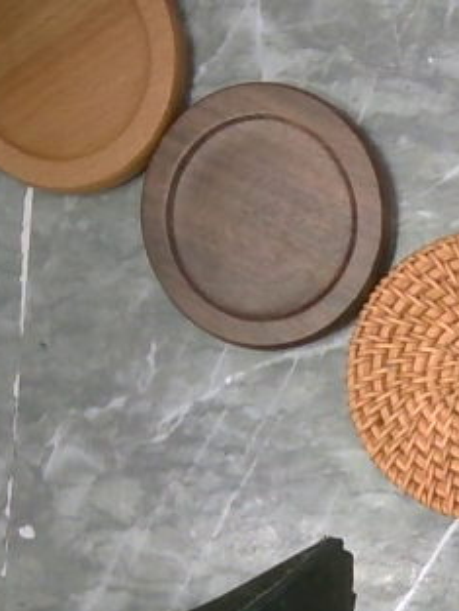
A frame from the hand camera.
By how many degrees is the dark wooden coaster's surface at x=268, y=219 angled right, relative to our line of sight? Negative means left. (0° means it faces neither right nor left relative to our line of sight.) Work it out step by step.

Normal (right, down, forward): (-0.48, -0.07, -0.87)
Result: -26

